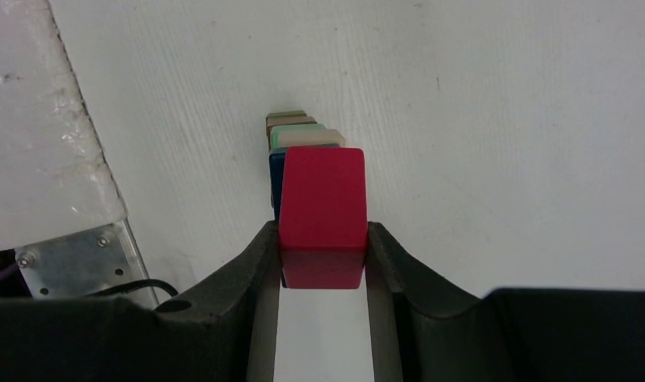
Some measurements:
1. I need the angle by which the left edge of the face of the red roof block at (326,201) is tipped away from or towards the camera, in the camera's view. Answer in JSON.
{"direction": "towards", "degrees": 3}
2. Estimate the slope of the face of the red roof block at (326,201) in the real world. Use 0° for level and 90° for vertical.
43°
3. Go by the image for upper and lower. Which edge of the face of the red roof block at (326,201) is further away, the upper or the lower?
upper
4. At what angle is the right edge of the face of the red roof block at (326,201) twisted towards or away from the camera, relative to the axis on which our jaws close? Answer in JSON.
{"direction": "away", "degrees": 3}
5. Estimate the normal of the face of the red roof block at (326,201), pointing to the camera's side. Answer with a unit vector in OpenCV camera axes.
(0.03, -0.46, -0.89)
